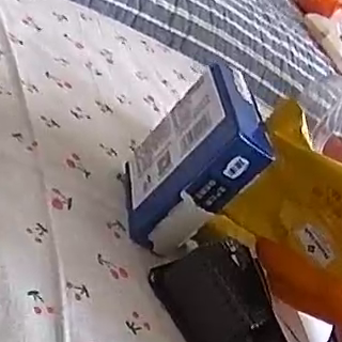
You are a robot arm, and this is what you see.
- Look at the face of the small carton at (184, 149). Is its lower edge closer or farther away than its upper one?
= closer
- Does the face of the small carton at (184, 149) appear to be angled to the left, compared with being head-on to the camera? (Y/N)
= Y
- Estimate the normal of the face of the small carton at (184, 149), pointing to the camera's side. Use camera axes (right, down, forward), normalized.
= (-0.77, -0.43, -0.47)
